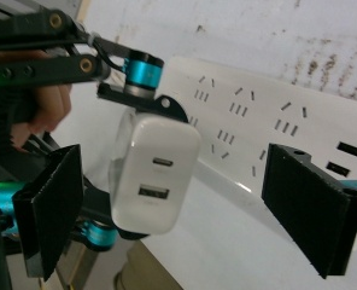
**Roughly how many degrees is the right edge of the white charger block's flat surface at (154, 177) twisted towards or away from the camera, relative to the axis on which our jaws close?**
Away by 5°.

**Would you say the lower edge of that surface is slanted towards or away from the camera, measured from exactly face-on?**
Away.

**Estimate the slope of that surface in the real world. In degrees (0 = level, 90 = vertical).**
56°.

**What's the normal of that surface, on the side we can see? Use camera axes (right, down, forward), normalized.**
[0.21, 0.24, -0.95]

